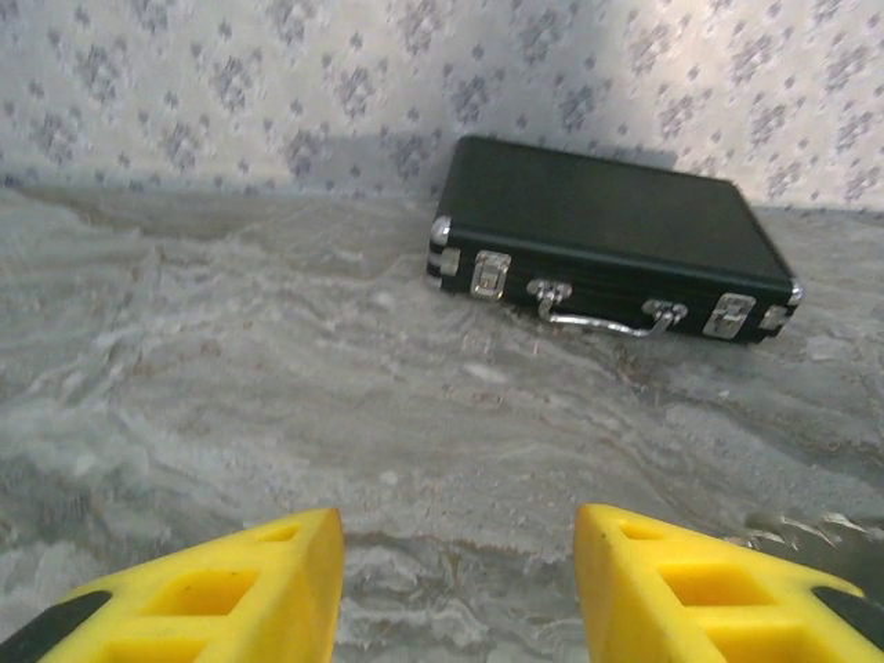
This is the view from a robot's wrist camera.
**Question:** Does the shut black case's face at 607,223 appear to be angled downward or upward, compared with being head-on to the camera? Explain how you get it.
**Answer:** Normal (right, down, forward): x=0.11, y=-0.74, z=-0.67
Result: Up

